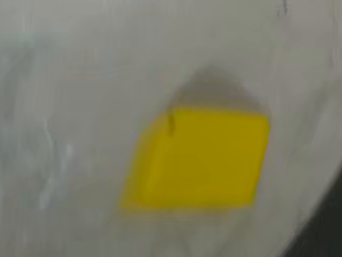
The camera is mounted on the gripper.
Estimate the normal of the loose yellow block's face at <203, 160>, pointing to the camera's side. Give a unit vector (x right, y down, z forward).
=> [0.22, -0.06, -0.97]
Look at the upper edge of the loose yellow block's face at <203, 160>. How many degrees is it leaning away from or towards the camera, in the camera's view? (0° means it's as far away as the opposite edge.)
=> away by 2 degrees
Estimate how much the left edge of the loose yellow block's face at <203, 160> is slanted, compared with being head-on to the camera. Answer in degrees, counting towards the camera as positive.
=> 14
